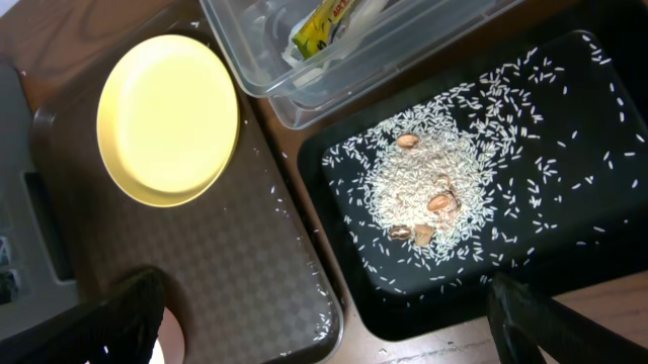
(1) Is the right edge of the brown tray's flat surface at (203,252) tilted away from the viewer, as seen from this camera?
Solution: nope
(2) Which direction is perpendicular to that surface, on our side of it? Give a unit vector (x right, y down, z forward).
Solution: x=-0.27, y=0.01, z=-0.96
